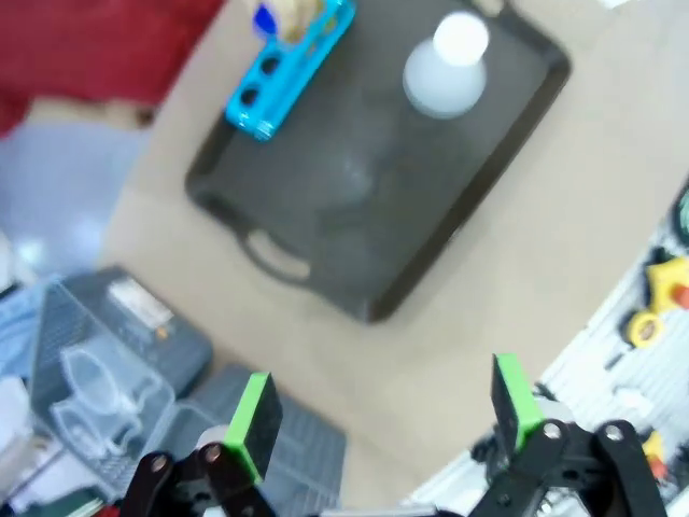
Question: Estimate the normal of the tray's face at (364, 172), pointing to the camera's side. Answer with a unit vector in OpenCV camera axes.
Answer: x=-0.15, y=0.24, z=-0.96

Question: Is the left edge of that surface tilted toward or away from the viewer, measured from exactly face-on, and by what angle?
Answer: 6° away.

